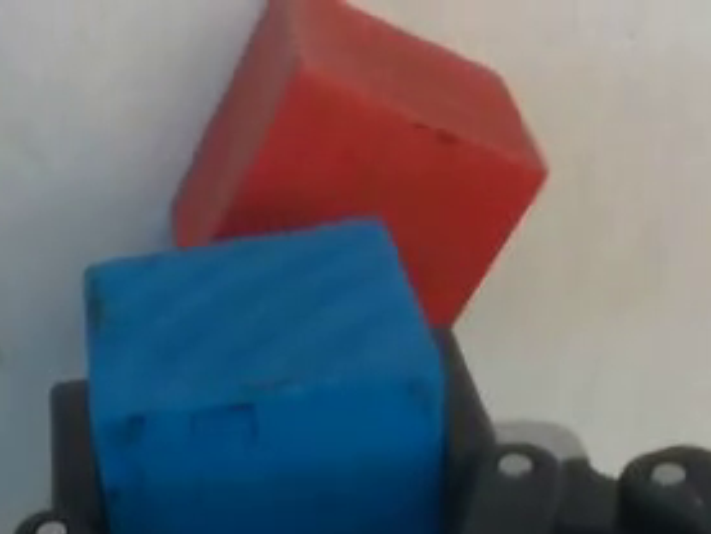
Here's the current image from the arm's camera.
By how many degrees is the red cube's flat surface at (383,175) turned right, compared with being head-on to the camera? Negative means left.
6

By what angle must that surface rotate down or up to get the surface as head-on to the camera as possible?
turn it 27 degrees up

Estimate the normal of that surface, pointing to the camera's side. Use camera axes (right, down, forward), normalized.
[0.09, 0.50, -0.86]

